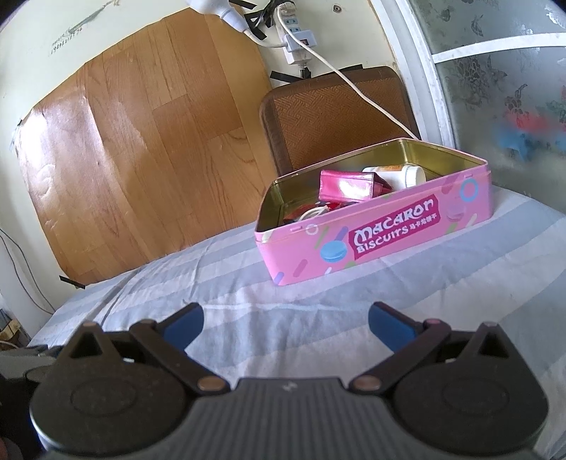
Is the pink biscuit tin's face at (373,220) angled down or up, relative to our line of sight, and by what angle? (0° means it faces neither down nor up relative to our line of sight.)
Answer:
down by 22 deg
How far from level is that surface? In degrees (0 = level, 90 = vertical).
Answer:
90 deg
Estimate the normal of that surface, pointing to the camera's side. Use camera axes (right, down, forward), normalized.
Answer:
(-0.04, 0.39, -0.92)
